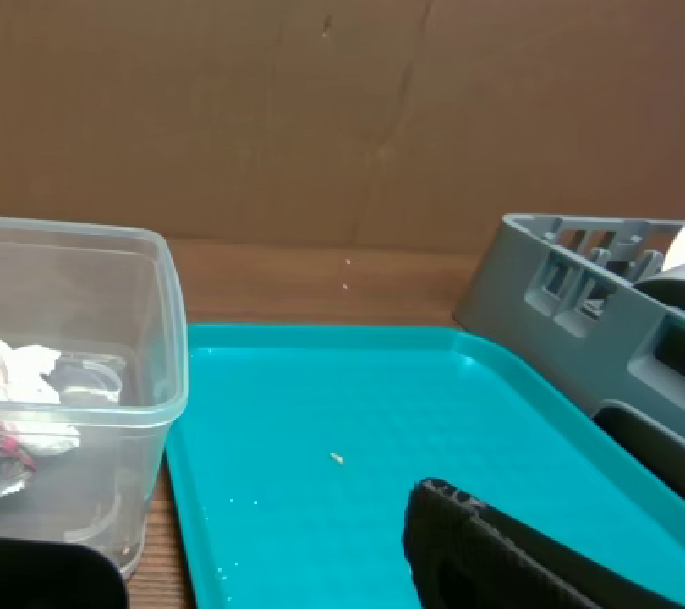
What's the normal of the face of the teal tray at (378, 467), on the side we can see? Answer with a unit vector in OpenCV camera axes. (0.26, -0.86, -0.44)
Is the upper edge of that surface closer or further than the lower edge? further
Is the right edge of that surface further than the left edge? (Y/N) Y
